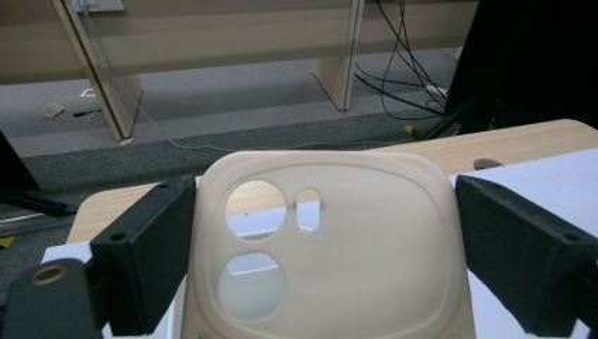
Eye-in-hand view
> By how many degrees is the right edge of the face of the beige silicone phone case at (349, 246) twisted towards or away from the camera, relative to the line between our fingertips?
Towards the camera by 1°.
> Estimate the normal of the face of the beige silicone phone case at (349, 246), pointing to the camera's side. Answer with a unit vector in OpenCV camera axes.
(-0.01, -0.13, -0.99)
